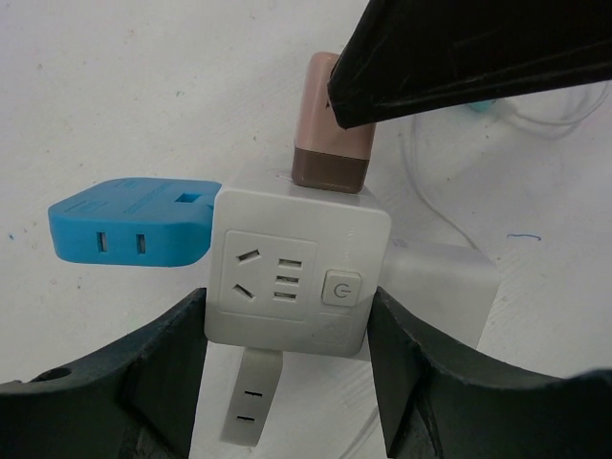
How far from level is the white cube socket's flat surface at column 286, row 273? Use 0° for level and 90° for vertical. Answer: 29°
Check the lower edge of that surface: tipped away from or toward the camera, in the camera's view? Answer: away
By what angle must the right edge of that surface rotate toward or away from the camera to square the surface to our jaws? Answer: turn it toward the camera by 1°
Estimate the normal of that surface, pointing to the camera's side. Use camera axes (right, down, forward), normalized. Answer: (0.02, 0.30, -0.95)
